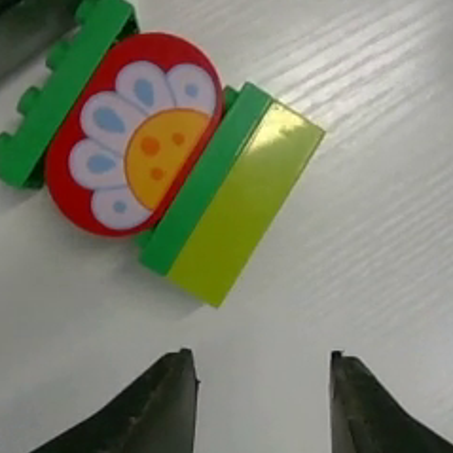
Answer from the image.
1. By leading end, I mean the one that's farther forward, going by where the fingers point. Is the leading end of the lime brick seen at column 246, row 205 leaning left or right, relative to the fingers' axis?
right
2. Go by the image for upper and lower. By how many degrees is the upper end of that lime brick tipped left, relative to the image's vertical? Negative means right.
-33
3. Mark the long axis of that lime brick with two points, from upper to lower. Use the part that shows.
column 303, row 117 and column 189, row 292
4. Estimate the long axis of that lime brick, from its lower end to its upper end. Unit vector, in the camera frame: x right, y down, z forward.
[0.55, -0.84, -0.02]
